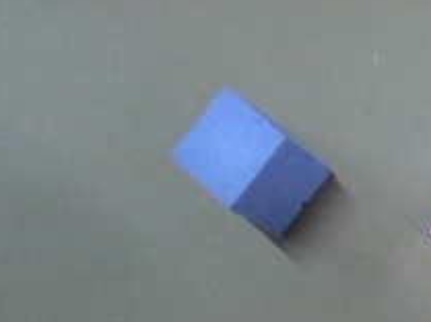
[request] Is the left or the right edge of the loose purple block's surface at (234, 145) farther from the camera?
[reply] the left edge
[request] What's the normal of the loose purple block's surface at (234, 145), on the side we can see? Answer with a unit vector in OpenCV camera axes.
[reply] x=-0.56, y=-0.31, z=-0.77
